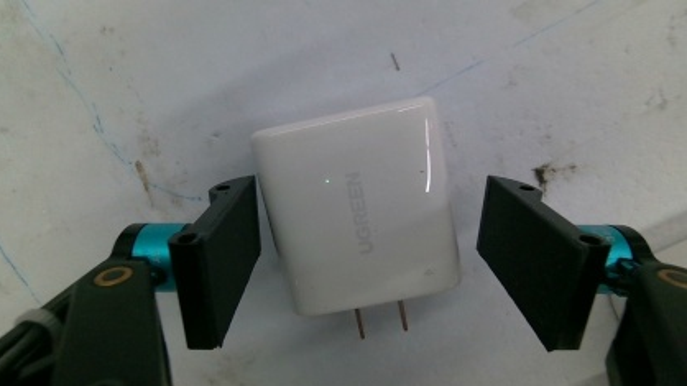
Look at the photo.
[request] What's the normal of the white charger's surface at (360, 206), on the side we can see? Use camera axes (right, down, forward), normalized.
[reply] (0.00, 0.15, -0.99)
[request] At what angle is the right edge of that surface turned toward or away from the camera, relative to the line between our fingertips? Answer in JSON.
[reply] {"direction": "toward", "degrees": 1}
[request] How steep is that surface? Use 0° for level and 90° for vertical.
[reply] 1 deg.
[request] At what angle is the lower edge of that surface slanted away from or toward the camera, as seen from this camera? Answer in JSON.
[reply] {"direction": "away", "degrees": 11}
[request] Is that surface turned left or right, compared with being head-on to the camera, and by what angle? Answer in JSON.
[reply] {"direction": "right", "degrees": 3}
